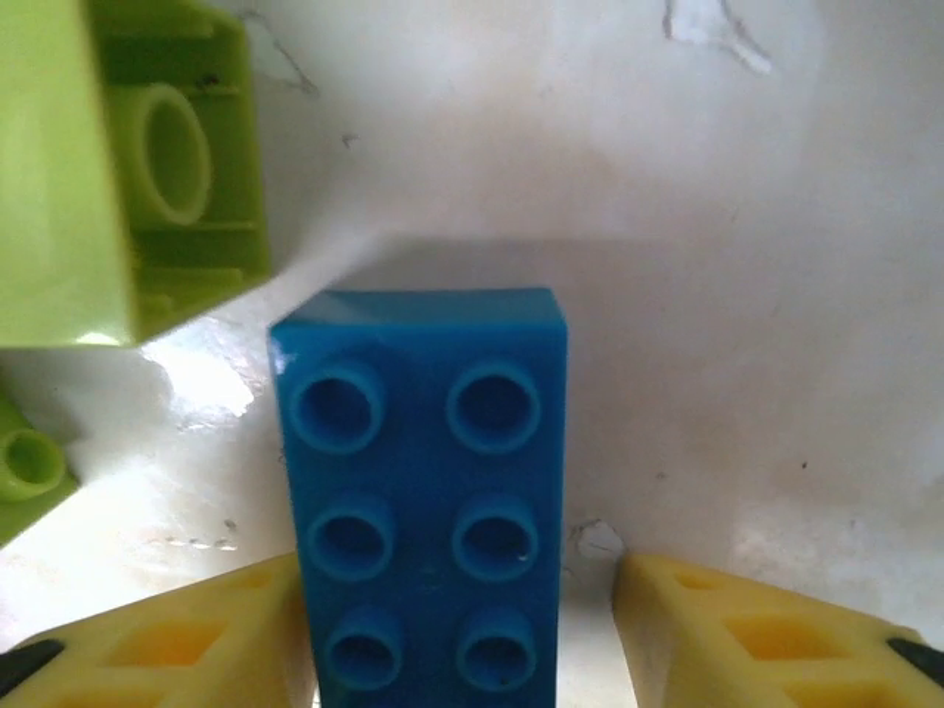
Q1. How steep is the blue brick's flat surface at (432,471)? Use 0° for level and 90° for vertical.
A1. 3 degrees

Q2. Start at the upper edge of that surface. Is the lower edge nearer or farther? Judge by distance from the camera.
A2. farther

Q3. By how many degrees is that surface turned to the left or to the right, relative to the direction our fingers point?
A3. 1 degree right

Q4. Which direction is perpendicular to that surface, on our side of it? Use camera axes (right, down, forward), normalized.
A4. x=0.02, y=0.30, z=-0.95

